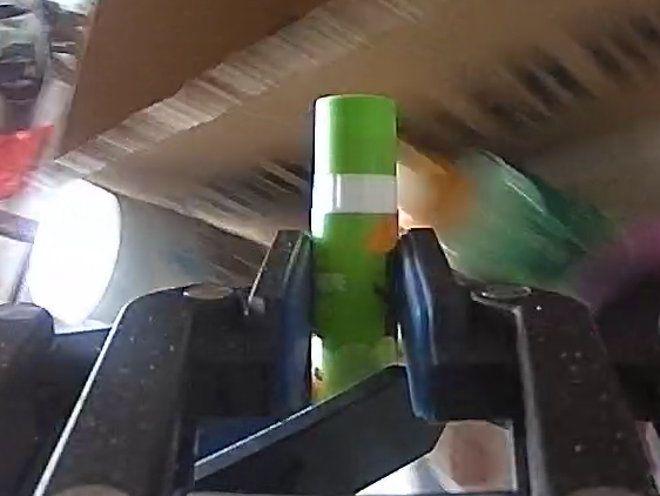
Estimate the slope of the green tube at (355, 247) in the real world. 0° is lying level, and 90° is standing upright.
11 degrees

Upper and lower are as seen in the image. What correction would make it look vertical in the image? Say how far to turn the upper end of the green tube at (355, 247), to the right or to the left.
Turn it 2 degrees left

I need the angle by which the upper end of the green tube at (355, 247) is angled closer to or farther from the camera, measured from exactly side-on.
3 degrees farther

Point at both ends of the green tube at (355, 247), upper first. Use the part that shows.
(361, 95) and (348, 397)

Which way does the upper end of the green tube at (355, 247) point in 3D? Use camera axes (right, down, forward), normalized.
(0.04, -1.00, 0.05)

